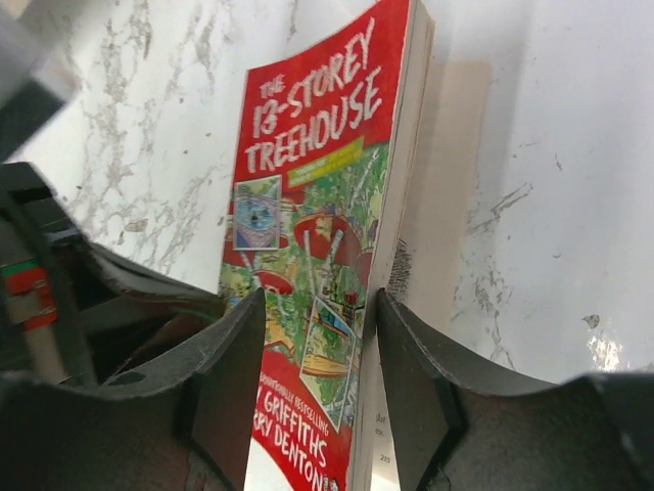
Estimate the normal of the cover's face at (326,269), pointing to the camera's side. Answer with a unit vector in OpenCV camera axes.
[-0.73, -0.07, -0.67]
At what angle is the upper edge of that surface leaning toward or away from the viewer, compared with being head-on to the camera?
away from the viewer by 2 deg
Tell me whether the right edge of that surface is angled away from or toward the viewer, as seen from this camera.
toward the viewer
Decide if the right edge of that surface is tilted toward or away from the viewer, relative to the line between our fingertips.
toward the viewer
